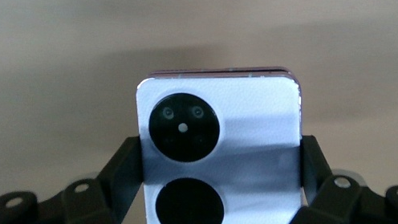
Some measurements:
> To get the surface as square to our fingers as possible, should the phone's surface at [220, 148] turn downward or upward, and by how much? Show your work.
Normal (right, down, forward): (-0.16, 0.33, -0.93)
Fingers: (0.12, -0.36, 0.93)
Result: Turn it down by 1°
